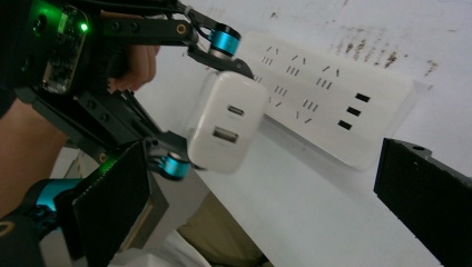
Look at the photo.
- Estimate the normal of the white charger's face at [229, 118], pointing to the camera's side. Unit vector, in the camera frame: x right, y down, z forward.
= [0.13, 0.24, -0.96]
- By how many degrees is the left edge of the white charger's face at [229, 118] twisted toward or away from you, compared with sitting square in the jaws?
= 7 degrees toward
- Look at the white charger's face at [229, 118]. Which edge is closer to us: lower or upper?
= upper
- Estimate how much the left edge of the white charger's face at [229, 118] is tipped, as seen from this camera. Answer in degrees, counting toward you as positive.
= 6
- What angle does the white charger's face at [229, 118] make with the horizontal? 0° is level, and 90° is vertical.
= 56 degrees
